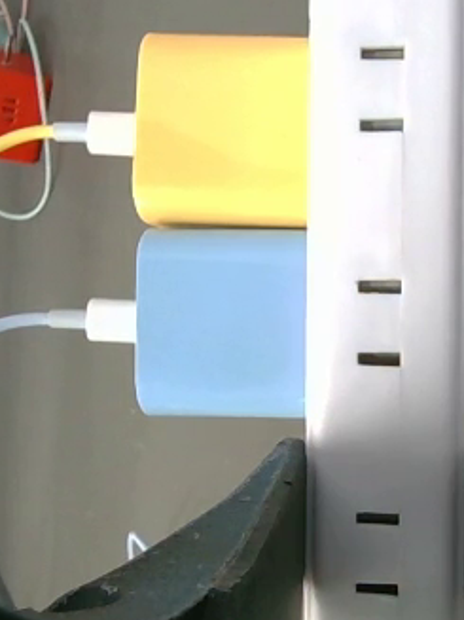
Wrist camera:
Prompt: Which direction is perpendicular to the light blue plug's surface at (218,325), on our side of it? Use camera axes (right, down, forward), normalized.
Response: [-0.35, -0.01, -0.94]

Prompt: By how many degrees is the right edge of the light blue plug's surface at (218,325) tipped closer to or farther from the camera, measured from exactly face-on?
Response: 21 degrees closer to the camera

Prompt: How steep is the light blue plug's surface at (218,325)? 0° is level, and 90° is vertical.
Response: 41 degrees

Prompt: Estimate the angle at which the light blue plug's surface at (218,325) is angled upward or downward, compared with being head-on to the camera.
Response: 0 degrees

